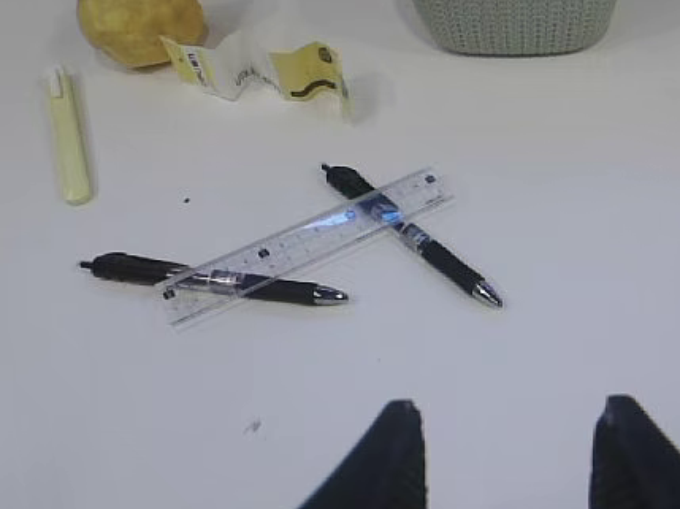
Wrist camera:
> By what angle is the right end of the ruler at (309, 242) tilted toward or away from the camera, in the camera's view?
6 degrees away
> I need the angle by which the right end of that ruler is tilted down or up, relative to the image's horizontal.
25 degrees up
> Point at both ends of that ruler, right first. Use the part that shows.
(443, 179) and (163, 310)
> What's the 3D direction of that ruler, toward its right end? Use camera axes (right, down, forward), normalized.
[0.89, -0.44, 0.13]
